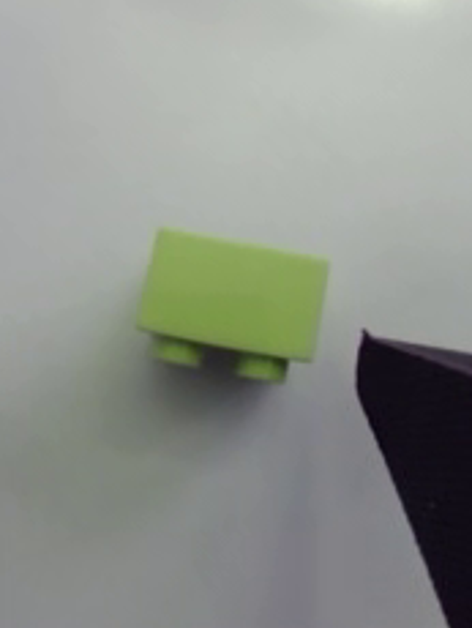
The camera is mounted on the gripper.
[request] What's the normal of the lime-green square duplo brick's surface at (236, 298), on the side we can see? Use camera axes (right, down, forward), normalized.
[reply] (0.05, -0.07, -1.00)
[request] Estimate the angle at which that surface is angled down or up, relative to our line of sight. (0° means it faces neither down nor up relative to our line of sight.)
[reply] up by 6°
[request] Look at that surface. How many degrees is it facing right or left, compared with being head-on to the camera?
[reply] right by 3°
